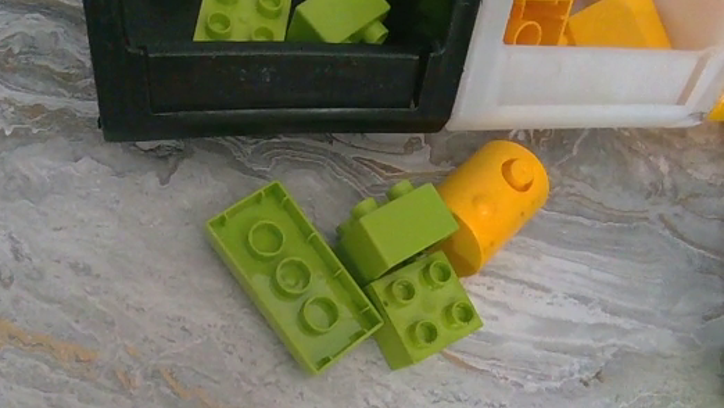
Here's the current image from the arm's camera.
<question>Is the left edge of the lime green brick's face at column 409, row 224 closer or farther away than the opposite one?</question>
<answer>Closer</answer>
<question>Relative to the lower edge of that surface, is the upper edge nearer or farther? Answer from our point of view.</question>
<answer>Farther</answer>
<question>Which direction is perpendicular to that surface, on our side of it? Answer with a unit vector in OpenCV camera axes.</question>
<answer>x=0.33, y=-0.42, z=-0.85</answer>
